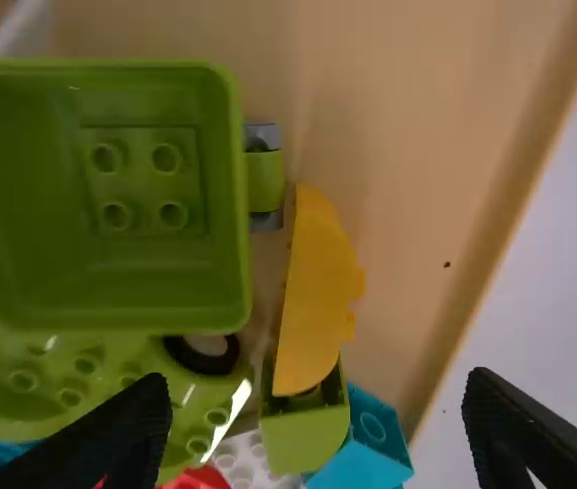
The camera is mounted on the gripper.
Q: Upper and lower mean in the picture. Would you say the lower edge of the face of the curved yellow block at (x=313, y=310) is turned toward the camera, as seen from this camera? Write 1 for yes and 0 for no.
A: 0
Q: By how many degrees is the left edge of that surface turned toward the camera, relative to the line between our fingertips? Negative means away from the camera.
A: 4
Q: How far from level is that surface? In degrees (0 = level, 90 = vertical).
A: 2°.
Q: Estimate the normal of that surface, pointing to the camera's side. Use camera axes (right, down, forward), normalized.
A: x=0.01, y=0.36, z=-0.93
